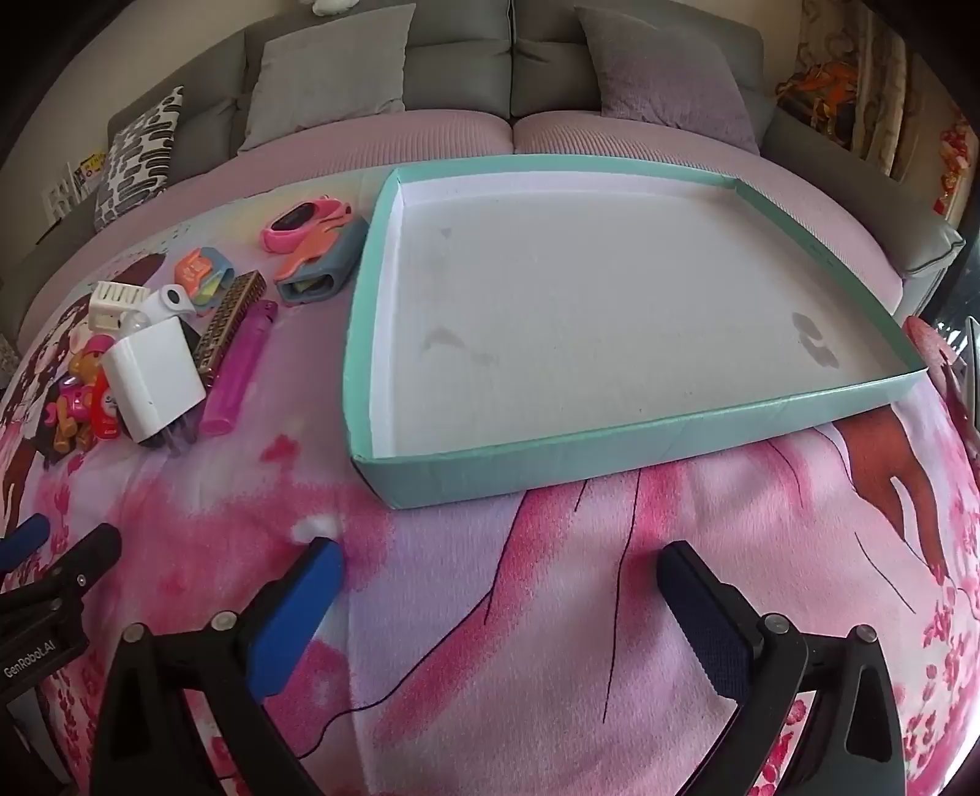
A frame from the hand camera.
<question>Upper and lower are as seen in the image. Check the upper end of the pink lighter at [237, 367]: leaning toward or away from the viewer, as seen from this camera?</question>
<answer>away</answer>
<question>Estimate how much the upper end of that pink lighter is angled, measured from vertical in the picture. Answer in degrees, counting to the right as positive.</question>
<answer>22</answer>
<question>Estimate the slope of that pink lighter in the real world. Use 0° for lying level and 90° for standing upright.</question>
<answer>0°</answer>
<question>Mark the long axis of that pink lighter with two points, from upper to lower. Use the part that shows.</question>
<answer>[268, 298] and [212, 439]</answer>
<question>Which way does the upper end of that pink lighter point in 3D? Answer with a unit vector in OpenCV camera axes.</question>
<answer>(-0.09, -0.79, 0.61)</answer>
